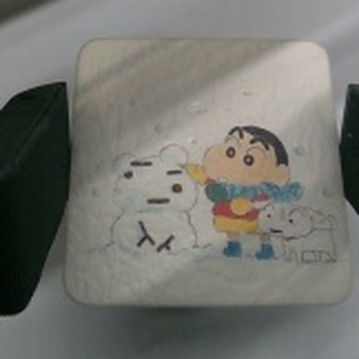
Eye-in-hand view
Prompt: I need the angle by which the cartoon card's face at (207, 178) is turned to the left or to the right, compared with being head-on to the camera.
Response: to the right by 5 degrees

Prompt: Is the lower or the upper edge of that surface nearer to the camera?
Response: the lower edge

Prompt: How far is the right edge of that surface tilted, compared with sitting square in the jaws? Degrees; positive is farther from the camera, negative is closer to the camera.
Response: 1

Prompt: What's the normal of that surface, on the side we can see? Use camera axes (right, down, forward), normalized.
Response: [0.02, -0.22, -0.97]

